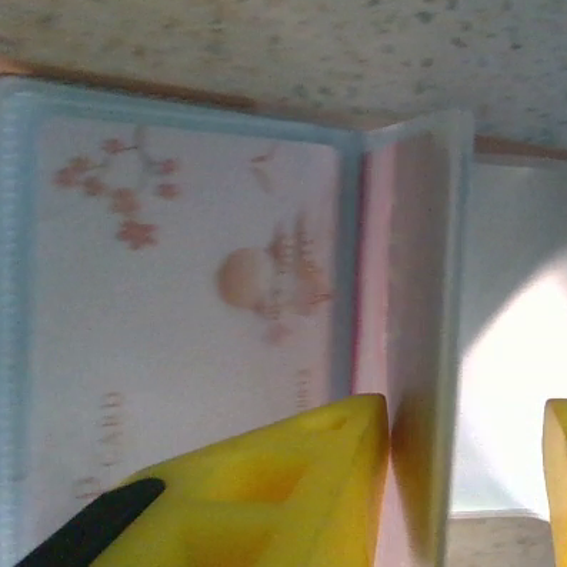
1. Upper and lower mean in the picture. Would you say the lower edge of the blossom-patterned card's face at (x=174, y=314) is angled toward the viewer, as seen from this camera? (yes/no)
No.
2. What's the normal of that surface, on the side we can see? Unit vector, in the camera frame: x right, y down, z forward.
[0.23, 0.16, -0.96]
